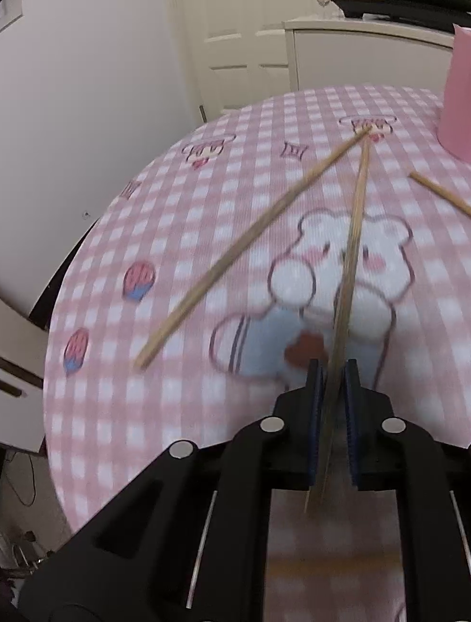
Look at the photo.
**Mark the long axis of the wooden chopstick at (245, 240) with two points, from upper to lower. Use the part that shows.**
(369, 127) and (137, 368)

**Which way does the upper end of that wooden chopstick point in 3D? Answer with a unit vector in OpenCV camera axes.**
x=0.64, y=-0.75, z=0.17

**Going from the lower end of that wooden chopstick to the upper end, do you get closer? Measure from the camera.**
Nope

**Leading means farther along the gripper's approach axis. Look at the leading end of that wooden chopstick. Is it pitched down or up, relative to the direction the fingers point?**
Up

